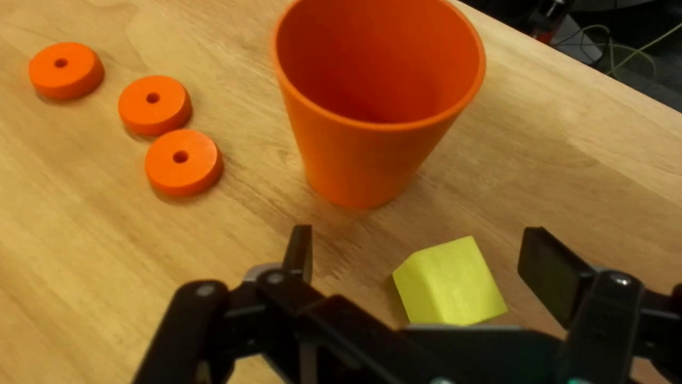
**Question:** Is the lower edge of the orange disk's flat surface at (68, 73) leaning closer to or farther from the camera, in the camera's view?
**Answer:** closer

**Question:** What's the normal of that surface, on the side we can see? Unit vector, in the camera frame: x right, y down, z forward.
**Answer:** (0.05, -0.48, -0.88)

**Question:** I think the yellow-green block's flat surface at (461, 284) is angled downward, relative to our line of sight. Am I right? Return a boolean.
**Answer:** false

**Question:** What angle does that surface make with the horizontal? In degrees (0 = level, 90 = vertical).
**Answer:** 1°

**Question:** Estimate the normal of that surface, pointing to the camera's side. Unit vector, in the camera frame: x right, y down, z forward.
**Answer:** (0.06, -0.47, -0.88)

